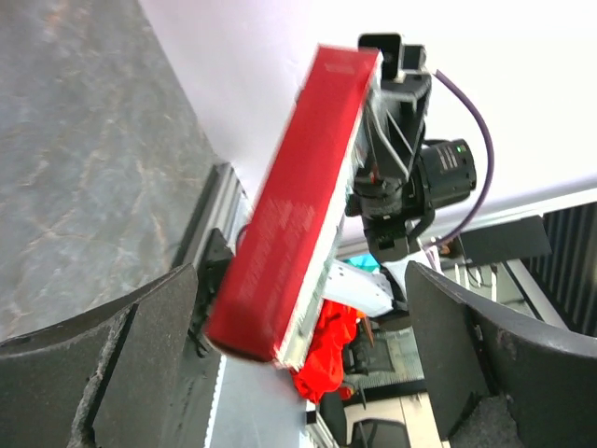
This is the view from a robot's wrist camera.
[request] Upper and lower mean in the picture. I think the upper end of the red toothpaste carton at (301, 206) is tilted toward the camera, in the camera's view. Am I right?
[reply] No
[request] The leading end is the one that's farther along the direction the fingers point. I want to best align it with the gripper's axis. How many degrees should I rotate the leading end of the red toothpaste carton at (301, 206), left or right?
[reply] Turn it left by 17°
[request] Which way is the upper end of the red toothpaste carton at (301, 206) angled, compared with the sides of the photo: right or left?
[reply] Right
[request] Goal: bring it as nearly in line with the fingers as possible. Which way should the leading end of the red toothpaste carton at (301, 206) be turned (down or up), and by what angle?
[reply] Turn it down by 21°
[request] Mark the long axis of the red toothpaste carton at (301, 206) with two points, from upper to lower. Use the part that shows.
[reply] (352, 43) and (252, 362)
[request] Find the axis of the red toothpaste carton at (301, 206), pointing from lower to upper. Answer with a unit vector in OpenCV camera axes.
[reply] (0.28, -0.91, 0.31)
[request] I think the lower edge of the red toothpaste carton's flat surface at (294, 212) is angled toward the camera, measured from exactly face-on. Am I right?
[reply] Yes
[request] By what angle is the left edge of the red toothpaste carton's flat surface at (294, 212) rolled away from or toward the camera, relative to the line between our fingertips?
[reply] Away from the camera by 10°
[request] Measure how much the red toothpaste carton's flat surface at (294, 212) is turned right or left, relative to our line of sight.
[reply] Left by 13°
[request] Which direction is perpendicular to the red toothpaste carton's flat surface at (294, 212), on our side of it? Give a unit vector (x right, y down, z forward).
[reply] (-0.19, -0.39, -0.90)
